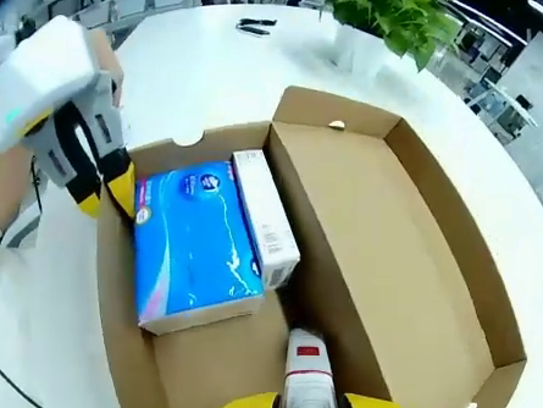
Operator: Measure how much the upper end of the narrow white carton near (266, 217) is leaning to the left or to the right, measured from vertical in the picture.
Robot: 16° left
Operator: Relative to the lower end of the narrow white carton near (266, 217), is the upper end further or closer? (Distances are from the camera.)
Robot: further
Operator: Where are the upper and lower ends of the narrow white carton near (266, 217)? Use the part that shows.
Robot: (247, 148) and (287, 286)
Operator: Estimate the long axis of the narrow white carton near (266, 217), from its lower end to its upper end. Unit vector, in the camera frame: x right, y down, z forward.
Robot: (-0.25, -0.80, 0.54)
